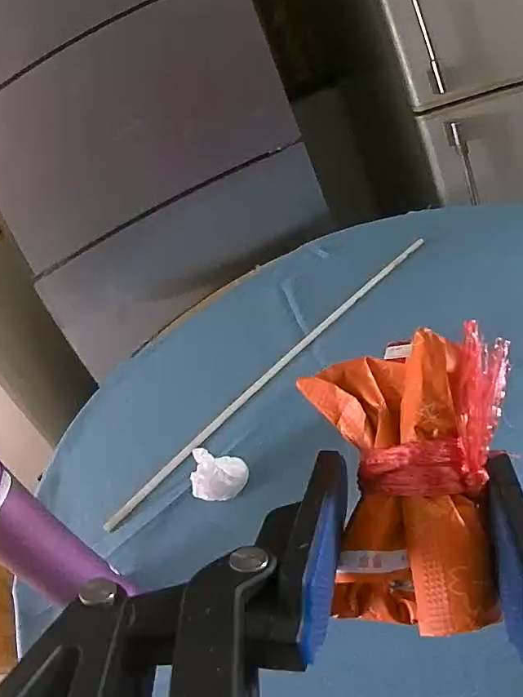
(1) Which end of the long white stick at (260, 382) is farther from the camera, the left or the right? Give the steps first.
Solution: Ends: left (106, 529); right (423, 239)
Axis, right to left (right, down, forward): (-0.72, 0.61, -0.34)
Result: right
